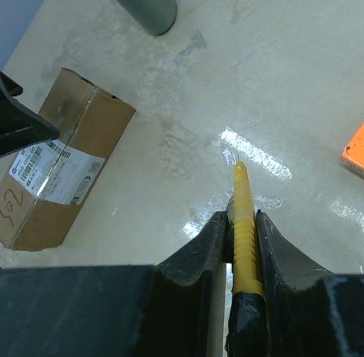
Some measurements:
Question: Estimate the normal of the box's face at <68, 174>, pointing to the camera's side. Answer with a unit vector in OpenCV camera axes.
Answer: (0.73, 0.47, -0.50)

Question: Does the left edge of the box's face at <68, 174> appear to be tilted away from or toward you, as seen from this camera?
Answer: toward me

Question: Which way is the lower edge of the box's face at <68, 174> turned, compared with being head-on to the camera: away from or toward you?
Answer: away from me

